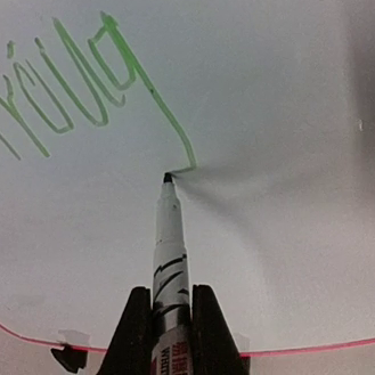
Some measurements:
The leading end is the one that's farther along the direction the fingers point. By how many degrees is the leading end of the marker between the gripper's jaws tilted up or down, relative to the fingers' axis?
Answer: 13 deg down.
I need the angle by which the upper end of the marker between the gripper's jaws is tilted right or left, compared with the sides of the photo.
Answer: 1 deg left.
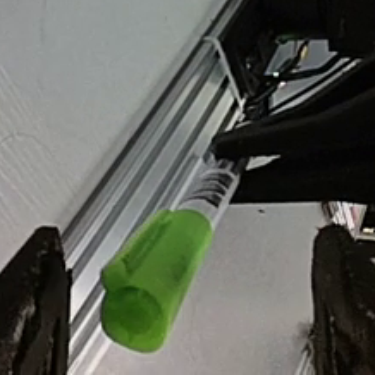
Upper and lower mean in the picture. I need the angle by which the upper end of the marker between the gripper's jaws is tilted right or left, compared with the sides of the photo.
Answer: 33 deg right.
